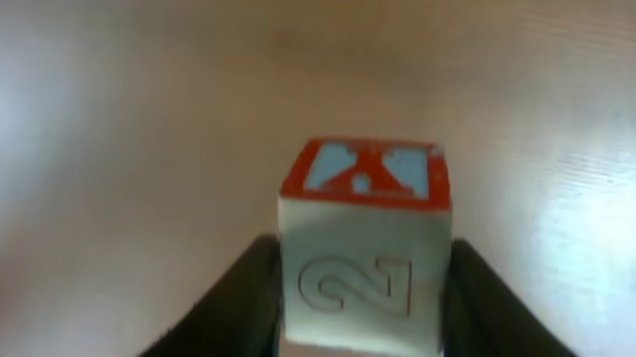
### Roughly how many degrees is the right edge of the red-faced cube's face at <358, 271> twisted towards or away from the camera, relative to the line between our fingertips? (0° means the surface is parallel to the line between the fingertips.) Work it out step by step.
Normal (right, down, forward): (-0.20, 0.39, -0.90)
Line between the fingertips: (1.00, 0.02, -0.09)
Result: towards the camera by 7°

